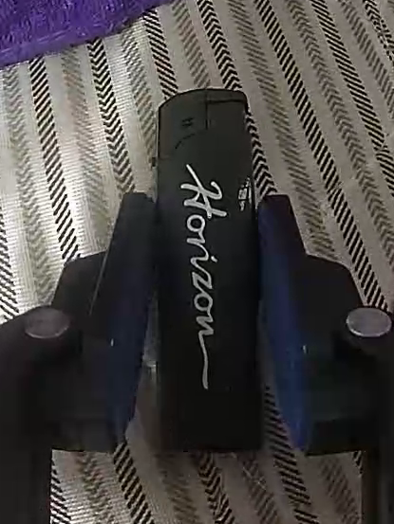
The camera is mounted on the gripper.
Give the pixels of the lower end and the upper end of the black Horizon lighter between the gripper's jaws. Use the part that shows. (220, 452) and (195, 89)
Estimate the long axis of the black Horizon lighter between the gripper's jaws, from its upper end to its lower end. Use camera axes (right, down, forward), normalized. [0.06, 0.99, -0.14]
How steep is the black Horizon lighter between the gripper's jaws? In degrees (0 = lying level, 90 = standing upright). 4°
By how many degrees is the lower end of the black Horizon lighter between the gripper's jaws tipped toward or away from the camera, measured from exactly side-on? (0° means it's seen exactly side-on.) toward the camera by 8°
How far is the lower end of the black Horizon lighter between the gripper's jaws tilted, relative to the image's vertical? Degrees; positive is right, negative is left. 4
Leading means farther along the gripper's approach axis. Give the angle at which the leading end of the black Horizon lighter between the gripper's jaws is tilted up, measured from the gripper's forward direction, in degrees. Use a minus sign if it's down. 47
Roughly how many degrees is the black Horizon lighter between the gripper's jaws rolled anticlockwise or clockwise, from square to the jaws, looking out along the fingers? anticlockwise by 5°
